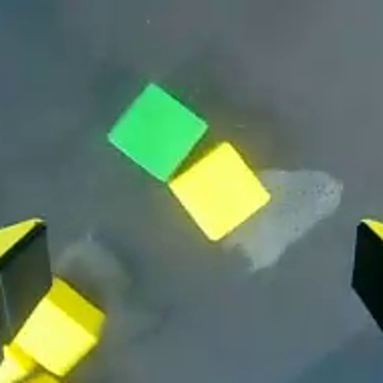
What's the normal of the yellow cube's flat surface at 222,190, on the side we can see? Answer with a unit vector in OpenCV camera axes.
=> [0.07, 0.19, -0.98]
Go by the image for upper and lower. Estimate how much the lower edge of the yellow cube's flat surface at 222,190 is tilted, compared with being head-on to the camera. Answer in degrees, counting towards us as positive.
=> -11
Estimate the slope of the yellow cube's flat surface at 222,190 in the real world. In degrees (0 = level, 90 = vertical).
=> 6°
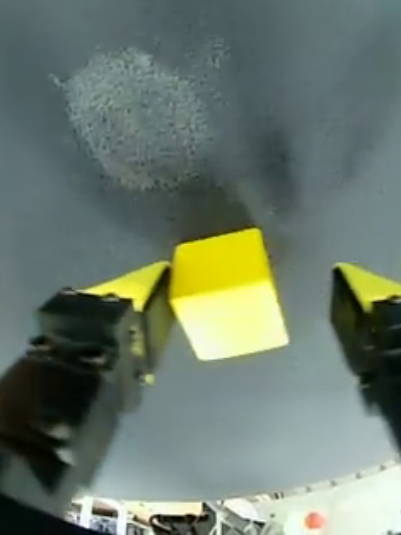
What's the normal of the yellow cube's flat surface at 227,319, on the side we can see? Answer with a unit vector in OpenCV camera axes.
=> [-0.07, 0.57, -0.82]
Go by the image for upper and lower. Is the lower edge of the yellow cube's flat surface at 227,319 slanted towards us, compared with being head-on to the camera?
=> nope
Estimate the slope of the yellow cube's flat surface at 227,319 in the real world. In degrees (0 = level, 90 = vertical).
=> 2°
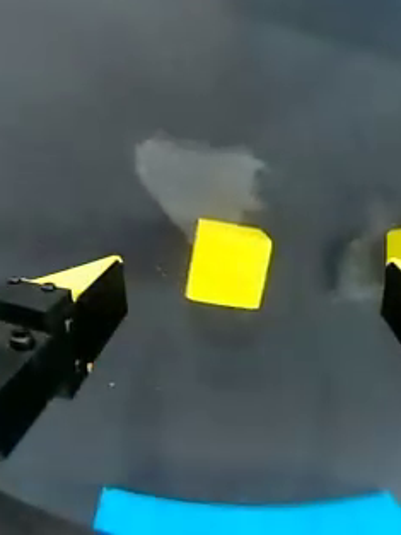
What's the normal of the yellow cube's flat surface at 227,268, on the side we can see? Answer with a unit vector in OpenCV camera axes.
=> [0.04, 0.20, -0.98]
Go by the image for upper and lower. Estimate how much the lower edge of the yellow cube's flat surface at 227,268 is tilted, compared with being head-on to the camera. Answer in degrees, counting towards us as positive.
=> -12
